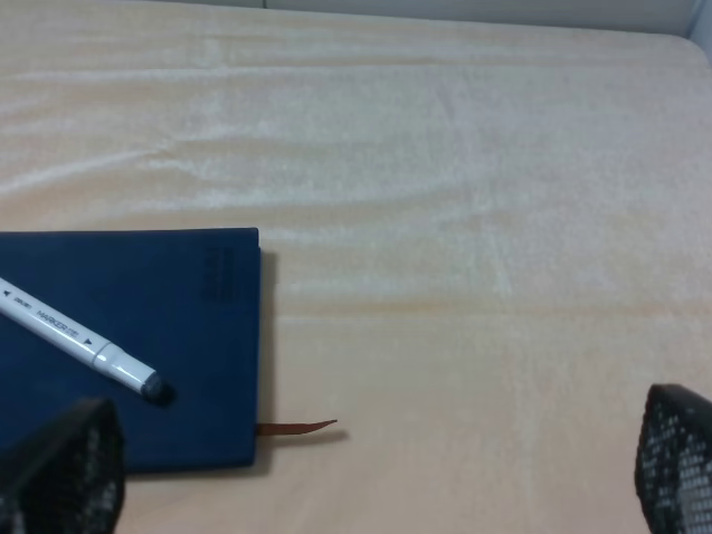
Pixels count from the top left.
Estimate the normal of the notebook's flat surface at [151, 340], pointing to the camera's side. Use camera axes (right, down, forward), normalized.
(0.06, -0.60, -0.80)
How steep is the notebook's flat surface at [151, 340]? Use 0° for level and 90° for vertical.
2 deg
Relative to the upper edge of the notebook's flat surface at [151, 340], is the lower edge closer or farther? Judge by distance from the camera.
closer
